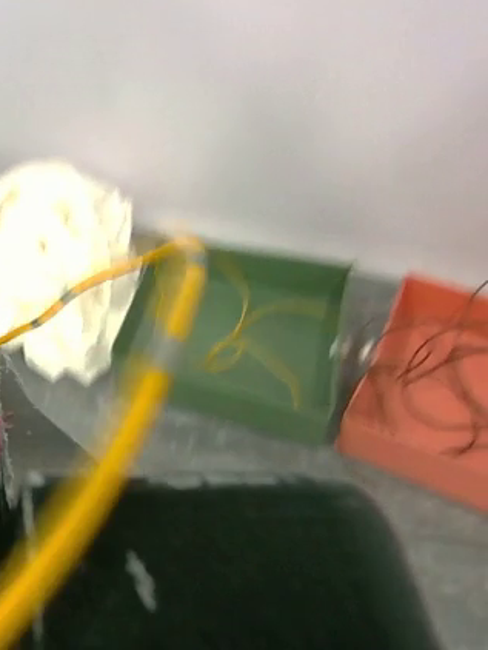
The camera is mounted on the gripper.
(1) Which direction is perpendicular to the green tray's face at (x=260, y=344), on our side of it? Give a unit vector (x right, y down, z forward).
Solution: x=0.07, y=-0.63, z=-0.77
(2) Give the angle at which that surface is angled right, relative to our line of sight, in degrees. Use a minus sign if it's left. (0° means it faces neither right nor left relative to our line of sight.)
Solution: 7
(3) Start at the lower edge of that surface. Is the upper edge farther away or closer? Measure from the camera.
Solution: farther away
